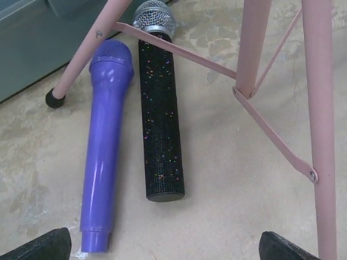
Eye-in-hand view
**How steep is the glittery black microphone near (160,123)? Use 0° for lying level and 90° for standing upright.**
1°

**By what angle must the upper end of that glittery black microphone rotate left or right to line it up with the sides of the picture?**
Turn it 4° right

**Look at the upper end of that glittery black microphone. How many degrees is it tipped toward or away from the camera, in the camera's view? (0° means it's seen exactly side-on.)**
28° away

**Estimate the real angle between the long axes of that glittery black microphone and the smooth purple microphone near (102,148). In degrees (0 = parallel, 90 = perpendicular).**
8°

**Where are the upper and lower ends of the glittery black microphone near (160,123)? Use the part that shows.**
(154,39) and (166,201)

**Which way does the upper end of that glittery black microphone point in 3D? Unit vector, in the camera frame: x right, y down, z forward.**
x=-0.08, y=-0.90, z=0.43

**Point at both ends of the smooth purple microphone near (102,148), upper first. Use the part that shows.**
(112,39) and (94,253)

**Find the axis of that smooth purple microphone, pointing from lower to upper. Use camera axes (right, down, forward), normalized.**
x=0.04, y=-0.93, z=0.37

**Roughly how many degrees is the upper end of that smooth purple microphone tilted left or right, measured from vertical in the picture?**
5° right

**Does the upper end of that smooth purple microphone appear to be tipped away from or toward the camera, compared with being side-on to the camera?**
Away

